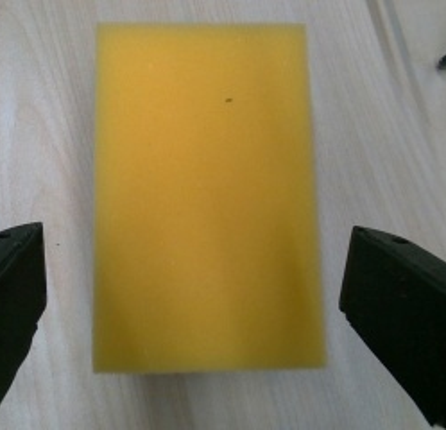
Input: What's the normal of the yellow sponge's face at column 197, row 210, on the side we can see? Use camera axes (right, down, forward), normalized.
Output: [0.18, -0.11, -0.98]
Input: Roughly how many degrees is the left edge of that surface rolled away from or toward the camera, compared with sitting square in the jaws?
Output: 0°
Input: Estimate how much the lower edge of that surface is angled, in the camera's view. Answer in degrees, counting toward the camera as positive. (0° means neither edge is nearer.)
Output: 7
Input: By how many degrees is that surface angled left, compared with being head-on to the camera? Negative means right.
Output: -7
